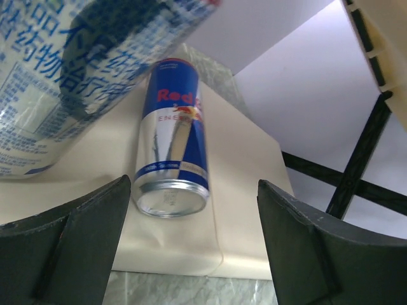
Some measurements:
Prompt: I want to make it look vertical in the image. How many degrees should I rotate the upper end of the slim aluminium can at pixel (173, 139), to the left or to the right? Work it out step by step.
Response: Ends: upper (175, 58); lower (172, 217)
Result: Turn it left by 1 degree.

